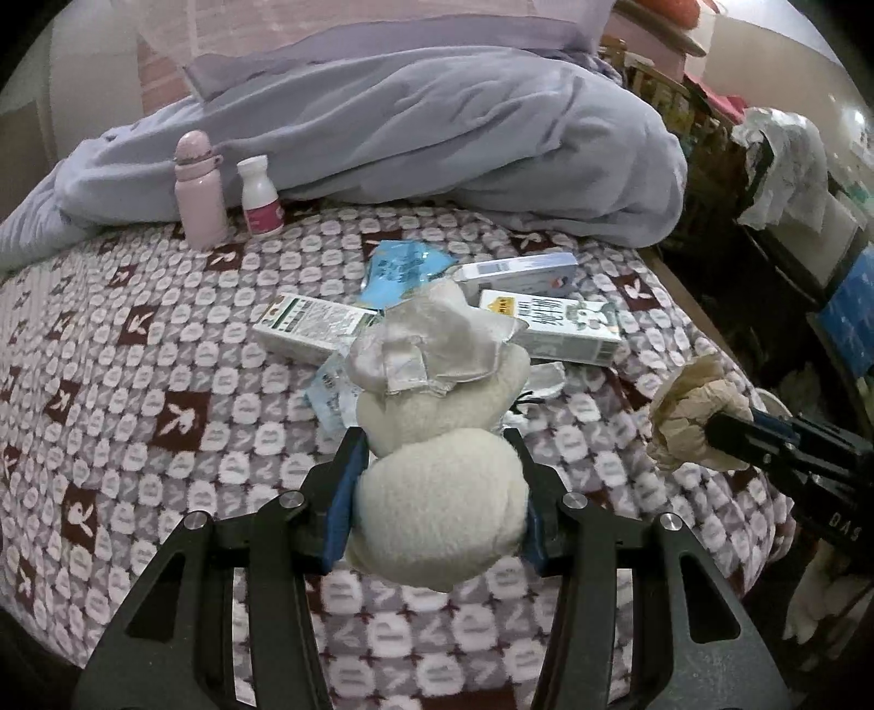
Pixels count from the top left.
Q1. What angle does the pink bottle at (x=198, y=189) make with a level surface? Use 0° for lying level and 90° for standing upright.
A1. 84 degrees

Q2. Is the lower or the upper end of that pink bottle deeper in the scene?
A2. The lower end

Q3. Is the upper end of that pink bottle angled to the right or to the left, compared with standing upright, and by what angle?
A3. 5 degrees to the right

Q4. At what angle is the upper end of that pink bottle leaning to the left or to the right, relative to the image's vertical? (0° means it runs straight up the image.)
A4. 10 degrees to the left

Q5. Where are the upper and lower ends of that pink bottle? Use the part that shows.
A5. (x=191, y=131) and (x=210, y=248)

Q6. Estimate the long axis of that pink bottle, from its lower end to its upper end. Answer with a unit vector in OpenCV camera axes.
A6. (0.09, -0.73, -0.68)

